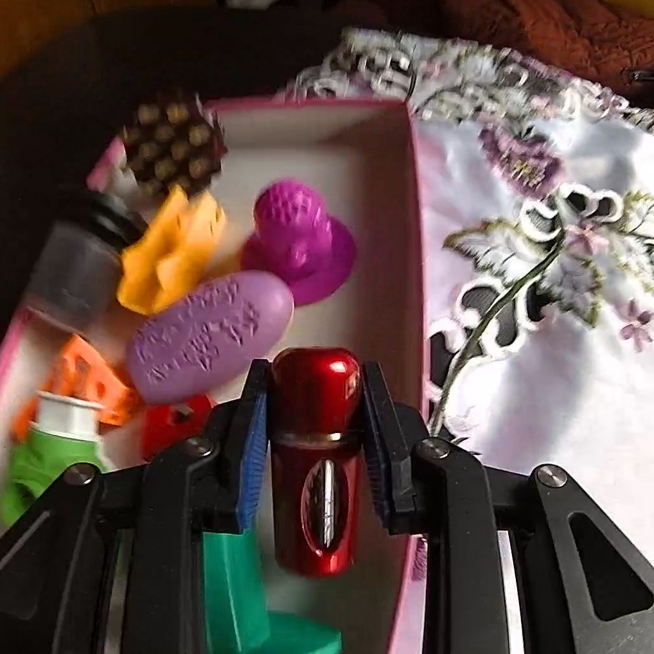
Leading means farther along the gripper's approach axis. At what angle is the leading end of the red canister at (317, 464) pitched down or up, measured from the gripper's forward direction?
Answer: 57 deg up.
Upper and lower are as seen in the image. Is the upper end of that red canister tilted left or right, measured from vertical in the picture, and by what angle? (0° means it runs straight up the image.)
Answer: 1 deg right.
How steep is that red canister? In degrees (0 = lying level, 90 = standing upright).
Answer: 15 deg.
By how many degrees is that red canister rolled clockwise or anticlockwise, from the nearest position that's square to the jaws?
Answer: 1 deg clockwise.
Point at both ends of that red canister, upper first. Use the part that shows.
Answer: (318, 347) and (315, 578)
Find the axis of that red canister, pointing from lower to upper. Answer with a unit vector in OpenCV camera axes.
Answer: (0.00, -0.99, 0.16)
